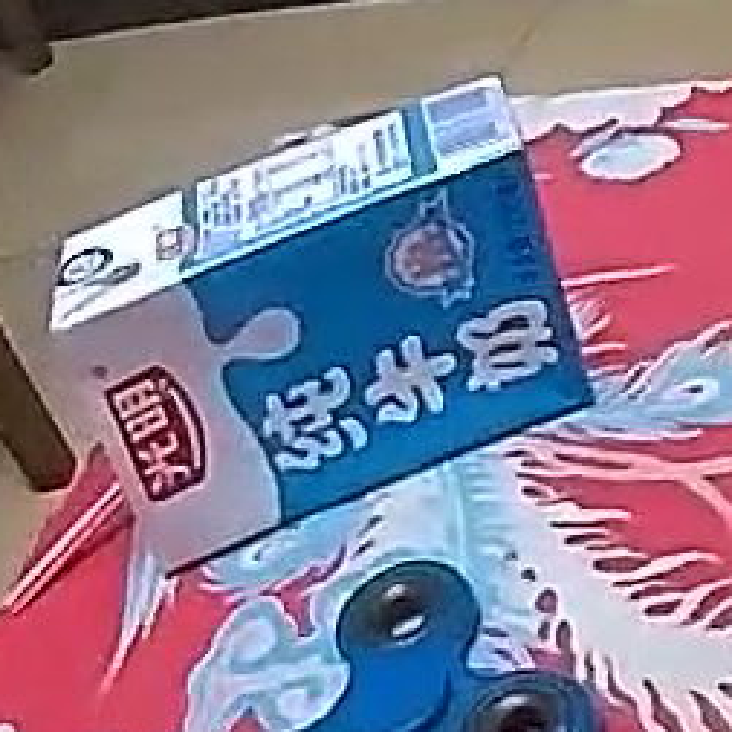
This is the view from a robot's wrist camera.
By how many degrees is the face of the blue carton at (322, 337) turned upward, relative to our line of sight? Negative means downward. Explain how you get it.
Normal (right, down, forward): [0.11, 0.49, -0.86]
Result: -29
